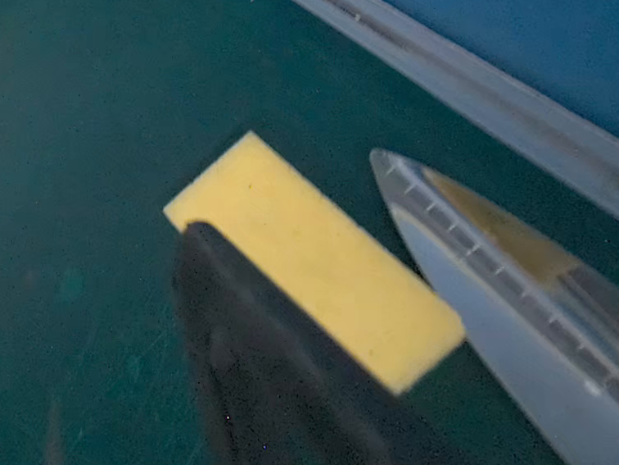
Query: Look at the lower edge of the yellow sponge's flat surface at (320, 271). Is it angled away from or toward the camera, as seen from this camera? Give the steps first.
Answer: Normal (right, down, forward): [-0.09, -0.31, -0.95]
Result: Toward.
